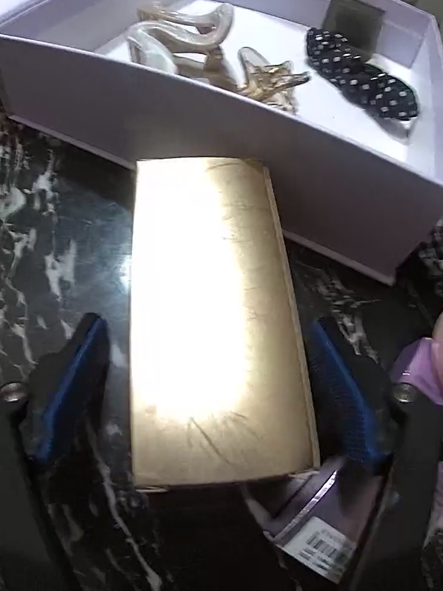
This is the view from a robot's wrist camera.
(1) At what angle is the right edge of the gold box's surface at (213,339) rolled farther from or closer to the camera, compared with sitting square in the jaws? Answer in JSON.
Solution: {"direction": "farther", "degrees": 3}
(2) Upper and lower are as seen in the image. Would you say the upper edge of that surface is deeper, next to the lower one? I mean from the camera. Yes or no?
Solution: yes
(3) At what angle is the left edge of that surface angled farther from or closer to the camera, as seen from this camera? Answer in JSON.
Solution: {"direction": "closer", "degrees": 5}
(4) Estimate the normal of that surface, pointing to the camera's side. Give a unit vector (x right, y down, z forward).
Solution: x=0.10, y=-0.38, z=-0.92
